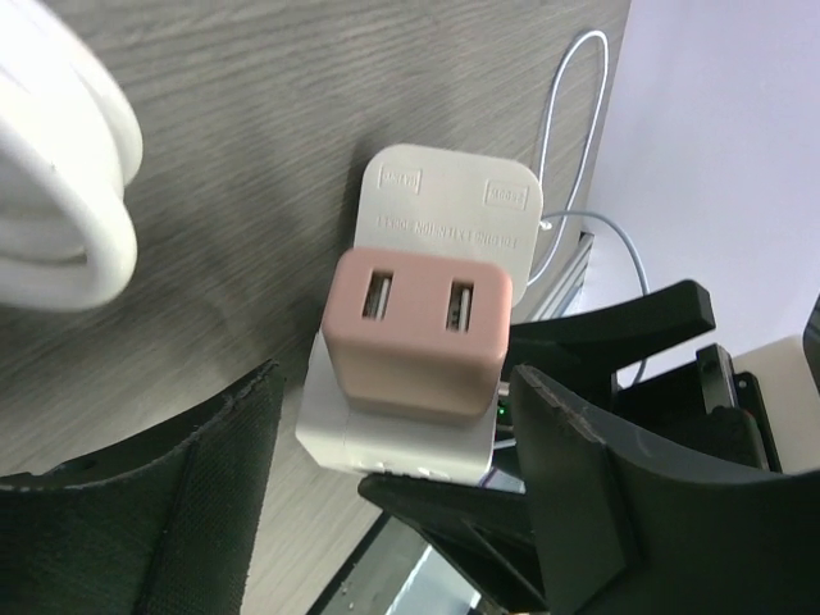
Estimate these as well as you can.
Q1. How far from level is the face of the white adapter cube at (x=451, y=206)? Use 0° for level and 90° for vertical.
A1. 63°

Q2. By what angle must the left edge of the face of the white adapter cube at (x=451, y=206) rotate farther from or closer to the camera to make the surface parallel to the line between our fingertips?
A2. turn it 2° closer to the camera

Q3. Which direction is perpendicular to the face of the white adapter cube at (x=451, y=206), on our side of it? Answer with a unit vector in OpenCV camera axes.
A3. x=-0.03, y=0.11, z=-0.99

